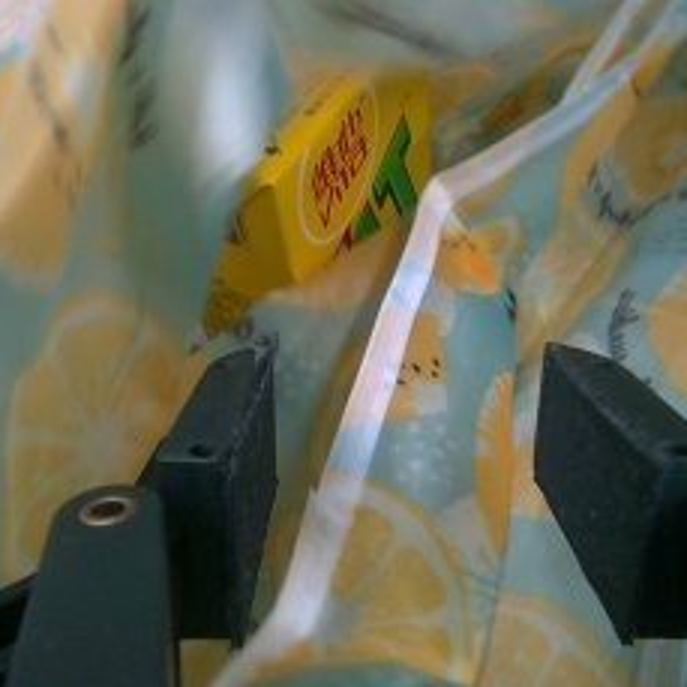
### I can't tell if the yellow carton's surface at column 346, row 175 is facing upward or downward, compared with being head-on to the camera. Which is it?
down

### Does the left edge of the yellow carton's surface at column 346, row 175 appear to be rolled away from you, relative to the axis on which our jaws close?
no

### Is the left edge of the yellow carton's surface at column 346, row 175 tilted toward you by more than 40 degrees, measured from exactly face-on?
yes

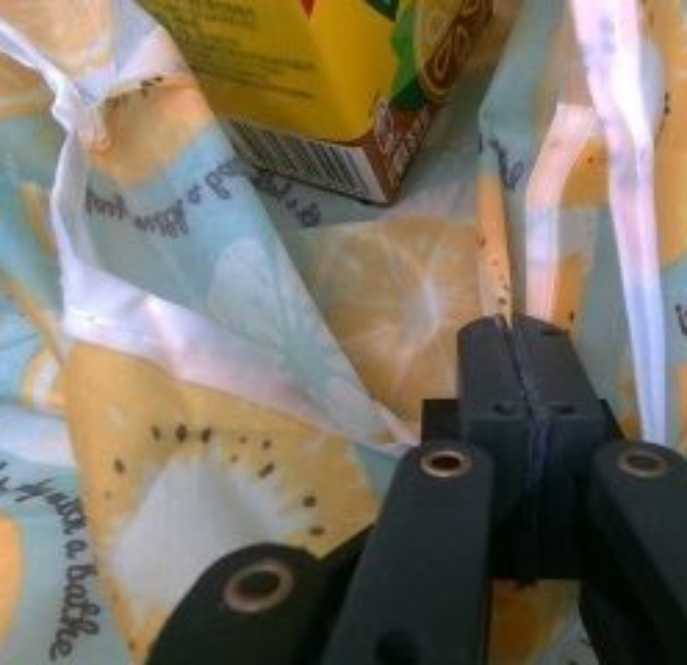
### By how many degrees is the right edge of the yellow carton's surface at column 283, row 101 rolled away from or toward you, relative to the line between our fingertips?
20 degrees toward

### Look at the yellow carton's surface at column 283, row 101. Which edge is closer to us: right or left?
right

